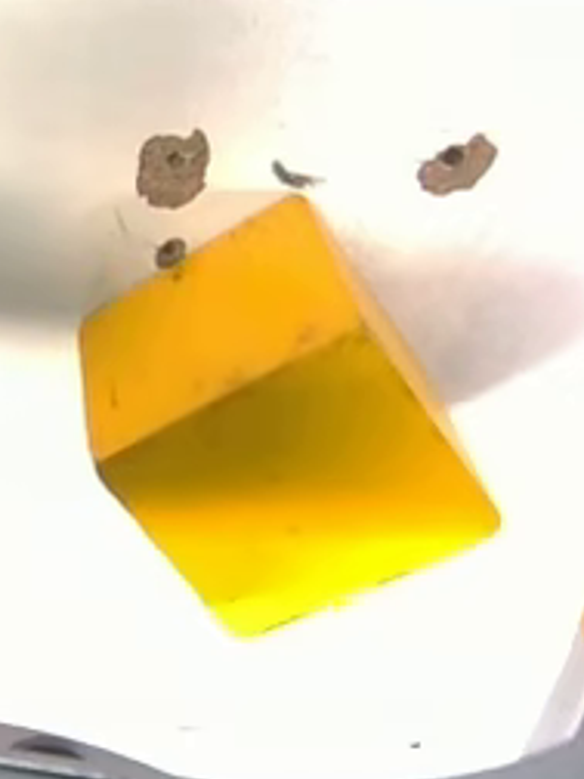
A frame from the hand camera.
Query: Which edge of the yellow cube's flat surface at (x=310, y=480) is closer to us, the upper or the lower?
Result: upper
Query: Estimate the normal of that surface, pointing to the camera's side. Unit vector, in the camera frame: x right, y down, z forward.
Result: [0.16, 0.48, -0.86]
